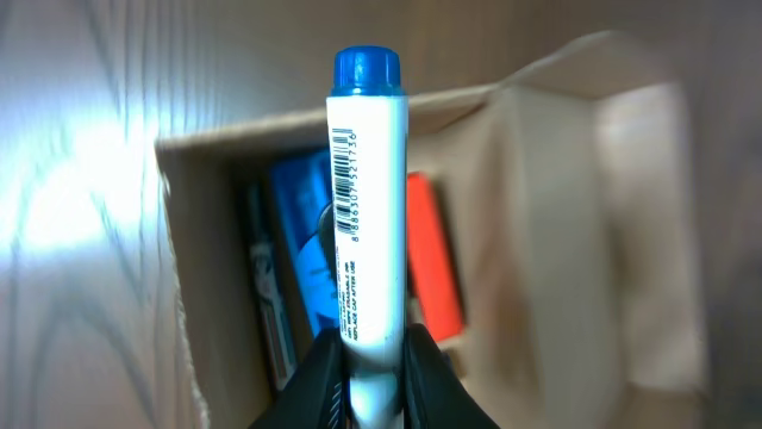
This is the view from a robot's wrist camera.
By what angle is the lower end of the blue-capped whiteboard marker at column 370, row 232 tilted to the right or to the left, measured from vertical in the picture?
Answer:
2 deg right
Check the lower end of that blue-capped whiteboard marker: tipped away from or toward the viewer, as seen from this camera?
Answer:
away
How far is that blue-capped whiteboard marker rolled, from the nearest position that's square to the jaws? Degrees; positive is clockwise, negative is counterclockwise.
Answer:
-2
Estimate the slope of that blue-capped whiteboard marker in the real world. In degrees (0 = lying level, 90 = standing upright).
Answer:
10 deg
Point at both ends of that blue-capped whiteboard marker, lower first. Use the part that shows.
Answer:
column 376, row 426 and column 365, row 46
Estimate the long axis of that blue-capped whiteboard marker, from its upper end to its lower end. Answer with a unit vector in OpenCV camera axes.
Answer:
(0.02, 0.97, 0.26)
